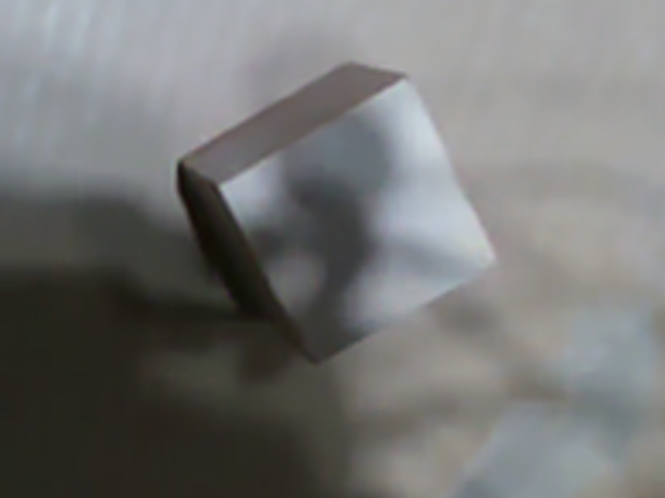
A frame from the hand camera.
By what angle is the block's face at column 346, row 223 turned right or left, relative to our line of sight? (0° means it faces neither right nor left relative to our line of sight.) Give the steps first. Normal (right, down, forward): [0.25, 0.17, -0.95]
Result: 15 degrees right
